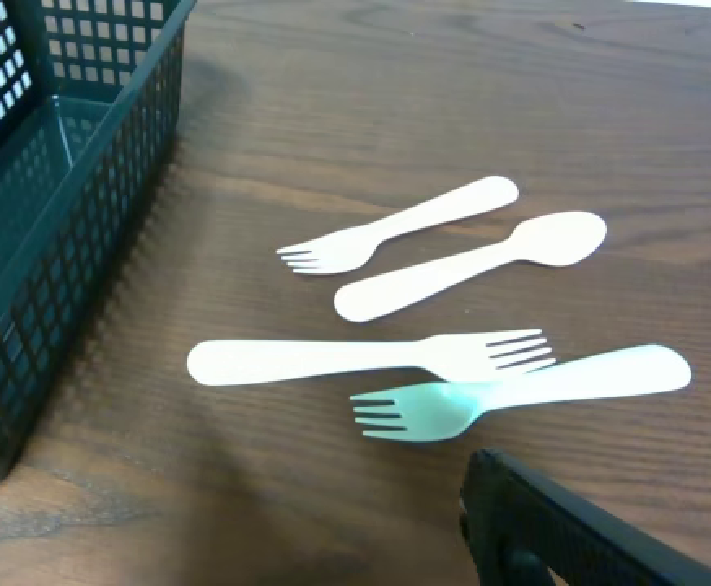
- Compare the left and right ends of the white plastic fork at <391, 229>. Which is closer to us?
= the left end
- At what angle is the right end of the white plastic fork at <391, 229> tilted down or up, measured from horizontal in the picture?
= up by 22 degrees
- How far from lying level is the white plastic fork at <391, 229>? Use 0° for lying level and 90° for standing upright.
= 0 degrees
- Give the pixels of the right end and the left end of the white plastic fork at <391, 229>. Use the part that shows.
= <514, 179> and <285, 273>
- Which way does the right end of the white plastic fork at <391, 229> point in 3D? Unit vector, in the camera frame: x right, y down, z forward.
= [0.78, -0.36, 0.51]
